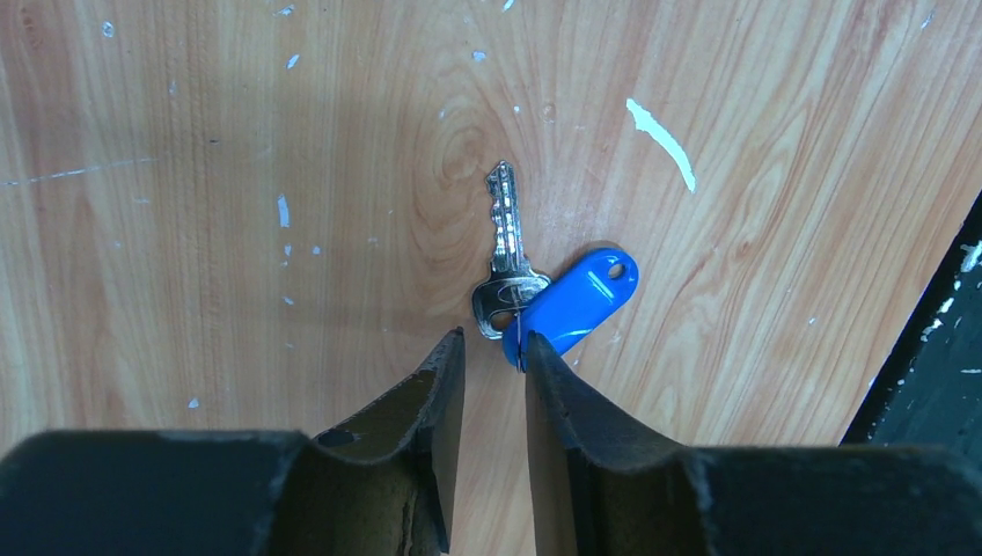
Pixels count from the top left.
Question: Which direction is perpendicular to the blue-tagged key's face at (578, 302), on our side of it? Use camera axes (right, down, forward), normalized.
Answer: x=0.14, y=0.32, z=-0.94

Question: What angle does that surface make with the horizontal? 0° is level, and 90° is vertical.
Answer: 5°.

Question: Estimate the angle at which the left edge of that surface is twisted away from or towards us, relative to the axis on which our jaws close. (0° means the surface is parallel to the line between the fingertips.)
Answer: 8° towards.

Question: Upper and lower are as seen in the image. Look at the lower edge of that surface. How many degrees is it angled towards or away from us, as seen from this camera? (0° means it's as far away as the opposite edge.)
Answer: 22° away.

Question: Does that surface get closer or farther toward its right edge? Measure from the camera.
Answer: Farther.

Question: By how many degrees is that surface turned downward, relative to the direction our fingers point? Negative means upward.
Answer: -32

